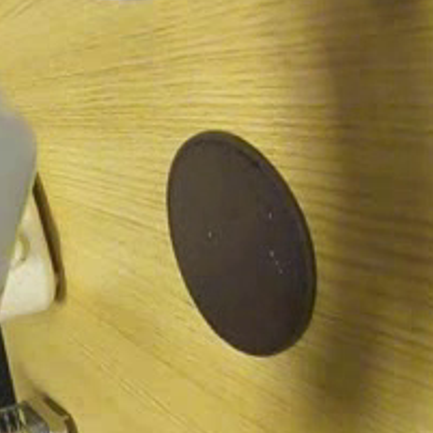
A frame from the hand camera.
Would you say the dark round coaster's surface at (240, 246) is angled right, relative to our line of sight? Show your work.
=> Normal (right, down, forward): [-0.80, 0.23, -0.55]
Result: no
